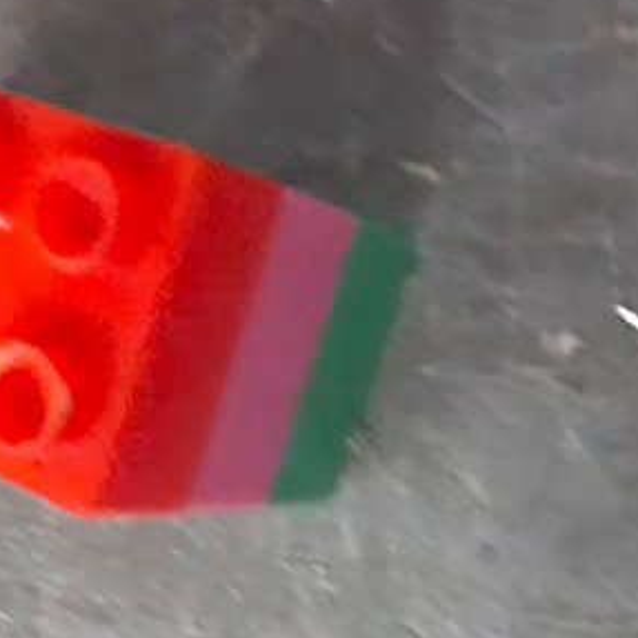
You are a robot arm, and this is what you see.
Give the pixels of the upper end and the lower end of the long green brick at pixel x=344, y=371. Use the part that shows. x=392, y=227 and x=297, y=511
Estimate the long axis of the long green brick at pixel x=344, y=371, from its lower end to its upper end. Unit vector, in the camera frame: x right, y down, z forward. (0.32, -0.94, 0.07)
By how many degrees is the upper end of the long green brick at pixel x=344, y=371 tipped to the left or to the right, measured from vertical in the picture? To the right by 18°
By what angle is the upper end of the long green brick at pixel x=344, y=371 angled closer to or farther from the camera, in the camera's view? Farther from the camera by 3°
